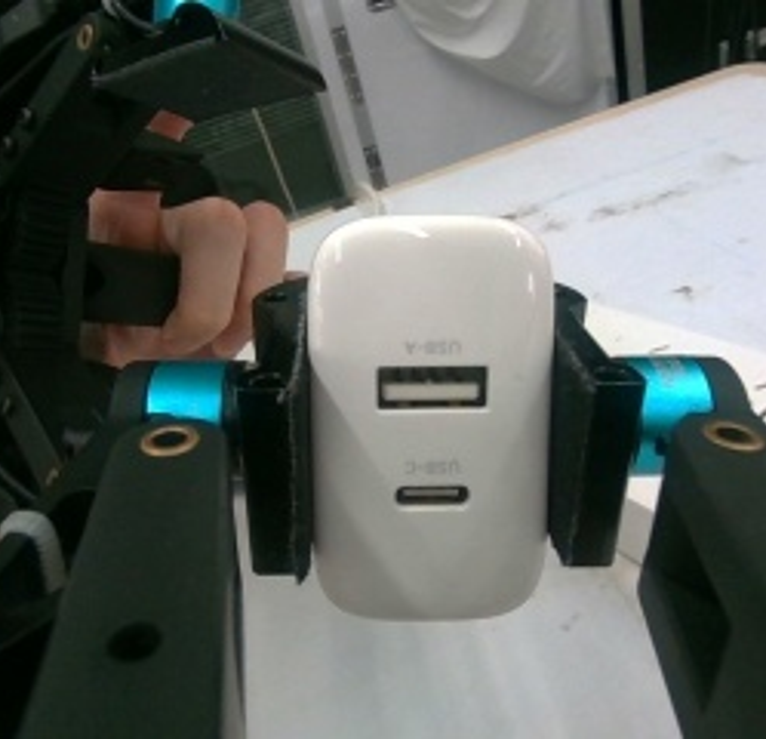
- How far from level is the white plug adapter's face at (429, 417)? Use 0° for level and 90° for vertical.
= 66°
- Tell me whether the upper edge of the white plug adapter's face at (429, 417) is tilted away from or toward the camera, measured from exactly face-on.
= Toward the camera
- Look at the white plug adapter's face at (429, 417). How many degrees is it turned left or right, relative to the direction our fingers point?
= 3° left
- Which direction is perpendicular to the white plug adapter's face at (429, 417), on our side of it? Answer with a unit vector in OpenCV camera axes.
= (-0.01, 0.13, -0.99)
